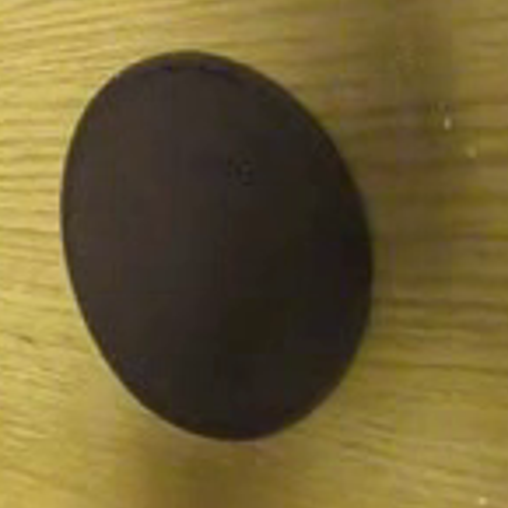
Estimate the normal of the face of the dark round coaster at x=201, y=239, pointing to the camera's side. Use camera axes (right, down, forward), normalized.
(-0.59, 0.24, -0.77)
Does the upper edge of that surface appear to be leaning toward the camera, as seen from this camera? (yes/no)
Yes
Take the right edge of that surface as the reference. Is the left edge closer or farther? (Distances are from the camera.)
Farther
